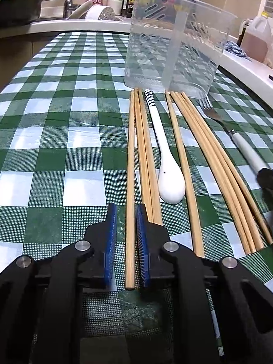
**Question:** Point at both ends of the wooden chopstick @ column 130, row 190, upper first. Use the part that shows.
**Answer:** column 131, row 89 and column 128, row 289

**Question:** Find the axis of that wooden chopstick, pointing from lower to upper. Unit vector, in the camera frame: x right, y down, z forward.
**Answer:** [-0.01, -0.79, 0.61]

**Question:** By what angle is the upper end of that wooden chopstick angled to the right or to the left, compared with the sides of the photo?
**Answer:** 1 degree right.

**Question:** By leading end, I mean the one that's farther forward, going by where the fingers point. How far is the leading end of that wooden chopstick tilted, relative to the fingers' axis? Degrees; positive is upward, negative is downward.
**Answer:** 31

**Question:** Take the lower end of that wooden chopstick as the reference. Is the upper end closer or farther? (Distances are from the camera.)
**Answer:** Farther.

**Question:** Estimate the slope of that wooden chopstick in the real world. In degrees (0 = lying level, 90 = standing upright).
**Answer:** 0 degrees.

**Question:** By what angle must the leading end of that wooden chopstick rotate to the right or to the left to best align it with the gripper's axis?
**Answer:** Turn it 2 degrees left.

